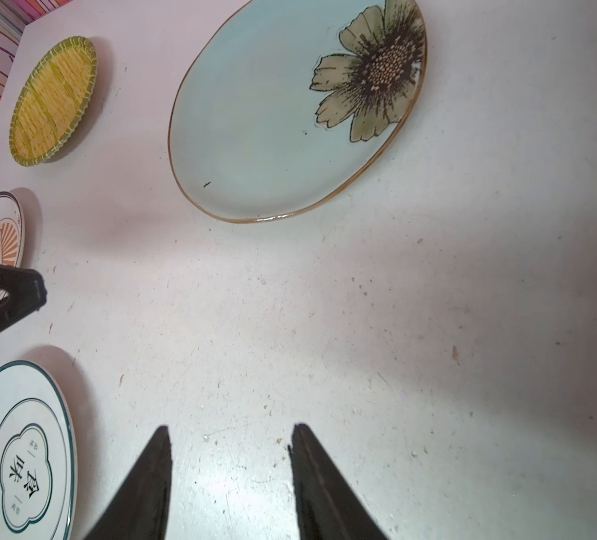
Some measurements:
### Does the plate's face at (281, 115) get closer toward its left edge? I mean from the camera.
no

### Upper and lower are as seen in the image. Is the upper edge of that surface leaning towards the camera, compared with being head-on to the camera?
no

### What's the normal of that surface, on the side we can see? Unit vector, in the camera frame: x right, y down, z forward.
[-0.31, -0.24, -0.92]

